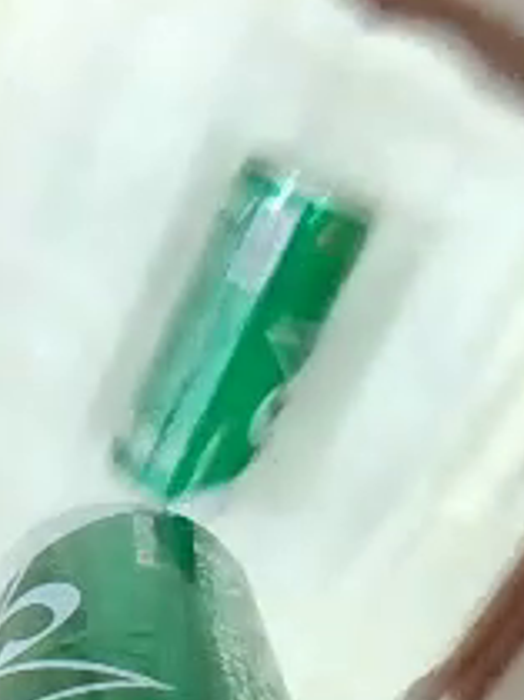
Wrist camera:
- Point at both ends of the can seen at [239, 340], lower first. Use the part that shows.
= [159, 497] and [318, 183]
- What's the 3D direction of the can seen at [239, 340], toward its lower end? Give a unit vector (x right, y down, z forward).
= x=-0.45, y=0.87, z=0.22
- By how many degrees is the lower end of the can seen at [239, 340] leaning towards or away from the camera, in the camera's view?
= 13 degrees away.
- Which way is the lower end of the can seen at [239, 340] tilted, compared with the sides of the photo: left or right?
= Left.
